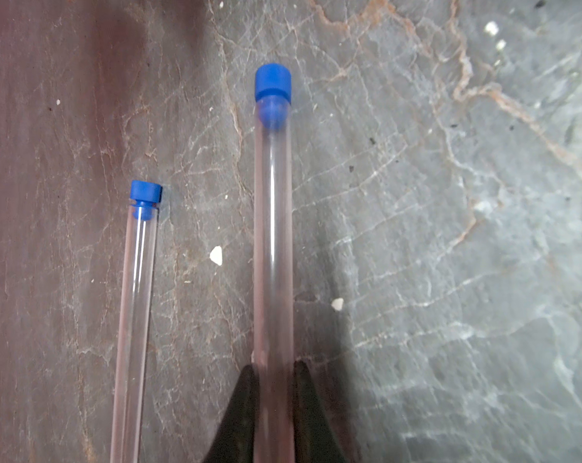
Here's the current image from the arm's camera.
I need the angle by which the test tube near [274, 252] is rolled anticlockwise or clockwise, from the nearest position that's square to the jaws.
clockwise by 1 deg
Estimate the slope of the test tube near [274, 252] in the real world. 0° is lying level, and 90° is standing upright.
6 deg
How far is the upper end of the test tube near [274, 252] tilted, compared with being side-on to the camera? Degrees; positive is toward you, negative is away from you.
-11
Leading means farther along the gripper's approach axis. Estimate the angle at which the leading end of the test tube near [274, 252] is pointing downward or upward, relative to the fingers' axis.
up by 52 deg
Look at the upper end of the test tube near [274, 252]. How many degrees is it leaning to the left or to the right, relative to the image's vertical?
right by 1 deg
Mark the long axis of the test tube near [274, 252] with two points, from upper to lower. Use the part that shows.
[276, 63] and [272, 462]
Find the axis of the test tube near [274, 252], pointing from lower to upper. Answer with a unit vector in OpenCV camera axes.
(0.00, -0.98, 0.19)
